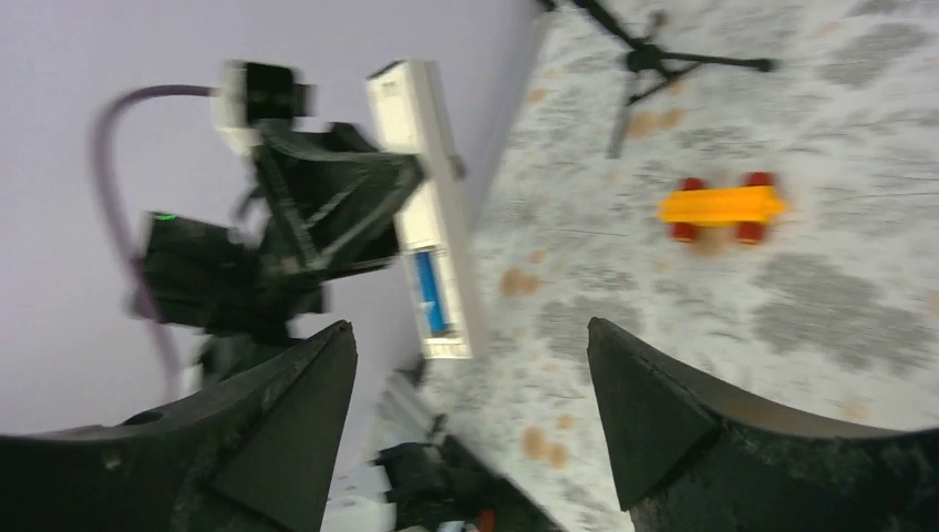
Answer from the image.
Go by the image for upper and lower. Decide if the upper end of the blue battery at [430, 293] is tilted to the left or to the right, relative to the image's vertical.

Left

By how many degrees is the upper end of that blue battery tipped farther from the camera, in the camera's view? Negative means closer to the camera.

-6

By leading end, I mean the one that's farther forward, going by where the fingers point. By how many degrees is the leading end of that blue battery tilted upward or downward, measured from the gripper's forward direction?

Up by 45°

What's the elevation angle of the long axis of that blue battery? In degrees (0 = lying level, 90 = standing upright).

26°

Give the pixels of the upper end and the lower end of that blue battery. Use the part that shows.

[422, 251] and [438, 334]

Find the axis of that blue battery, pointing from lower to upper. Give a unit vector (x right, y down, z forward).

(-0.18, -0.98, -0.07)

